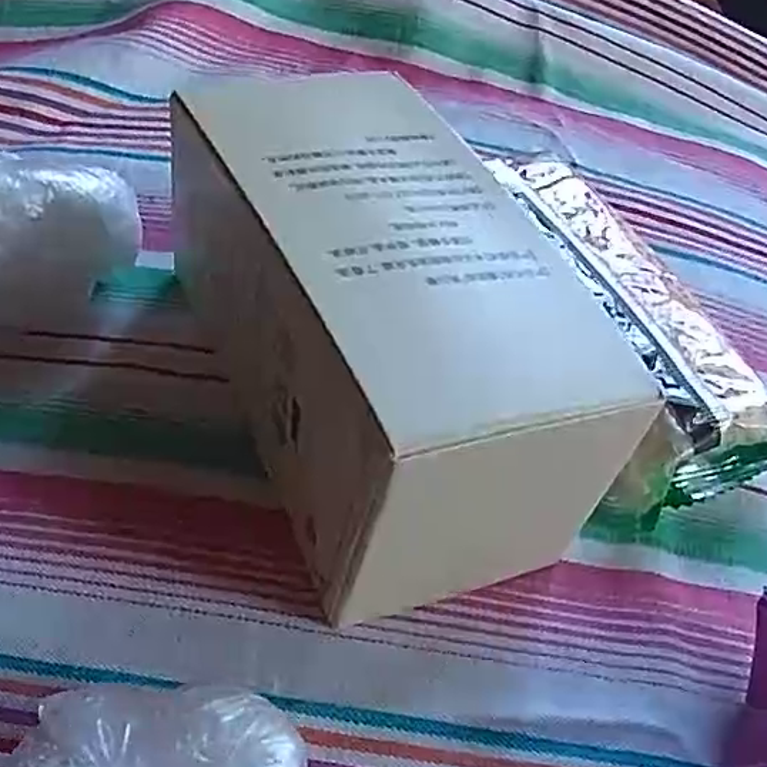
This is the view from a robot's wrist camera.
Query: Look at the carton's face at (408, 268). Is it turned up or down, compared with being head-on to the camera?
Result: up
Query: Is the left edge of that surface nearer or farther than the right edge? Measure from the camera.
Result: nearer
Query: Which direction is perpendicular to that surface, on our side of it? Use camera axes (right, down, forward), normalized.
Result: x=0.21, y=-0.65, z=-0.73
